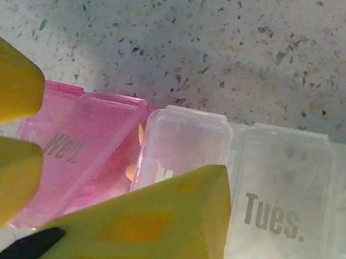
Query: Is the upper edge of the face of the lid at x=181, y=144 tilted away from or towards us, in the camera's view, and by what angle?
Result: 0°
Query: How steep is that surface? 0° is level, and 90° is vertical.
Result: 3°
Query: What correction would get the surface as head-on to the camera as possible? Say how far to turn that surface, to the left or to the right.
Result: turn it right by 38°
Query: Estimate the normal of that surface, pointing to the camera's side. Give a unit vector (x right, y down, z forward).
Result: [-0.64, -0.04, -0.77]
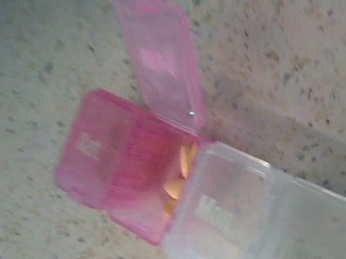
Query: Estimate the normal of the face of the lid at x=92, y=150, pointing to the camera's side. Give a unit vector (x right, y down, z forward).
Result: [-0.64, -0.19, -0.74]
